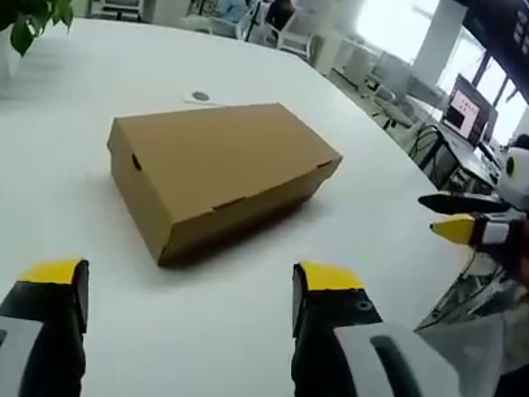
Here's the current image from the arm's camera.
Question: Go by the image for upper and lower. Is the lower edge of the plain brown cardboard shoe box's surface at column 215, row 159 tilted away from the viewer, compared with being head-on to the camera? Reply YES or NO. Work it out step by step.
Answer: Normal (right, down, forward): (0.40, -0.65, -0.65)
Result: NO

